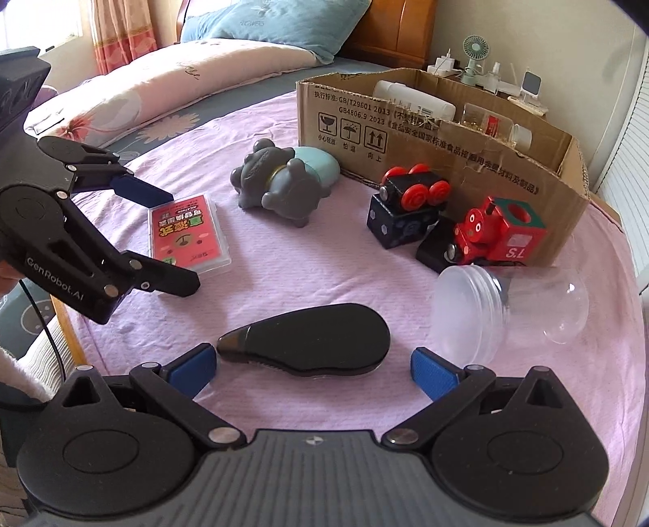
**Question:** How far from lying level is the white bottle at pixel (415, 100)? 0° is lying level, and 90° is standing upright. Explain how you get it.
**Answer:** Ends: right (454, 116); left (374, 86)
Axis, left to right (right, down, forward): [0.81, 0.49, -0.31]
Up: [0.05, -0.67, -0.74]
Result: 3 deg

